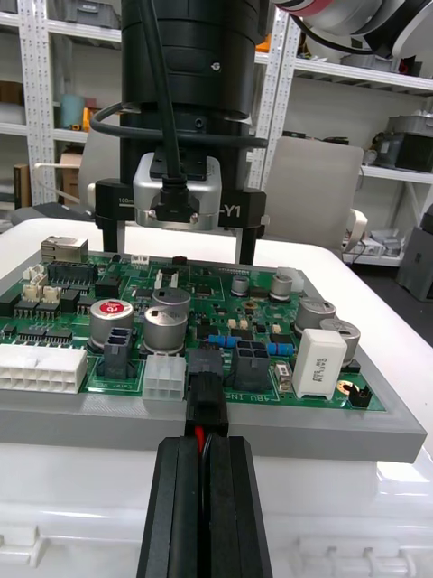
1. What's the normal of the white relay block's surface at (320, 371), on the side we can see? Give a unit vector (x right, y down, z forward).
[0.04, 0.31, -0.95]
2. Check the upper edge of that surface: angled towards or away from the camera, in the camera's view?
towards
